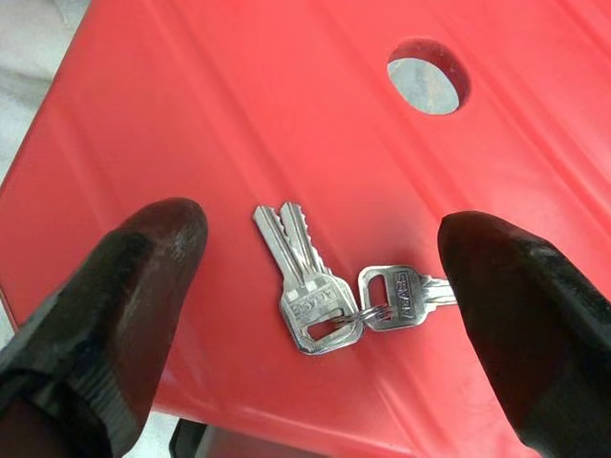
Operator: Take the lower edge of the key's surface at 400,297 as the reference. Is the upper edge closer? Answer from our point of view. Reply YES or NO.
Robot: NO
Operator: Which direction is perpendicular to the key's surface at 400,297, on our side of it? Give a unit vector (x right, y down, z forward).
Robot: x=0.06, y=-0.32, z=-0.95
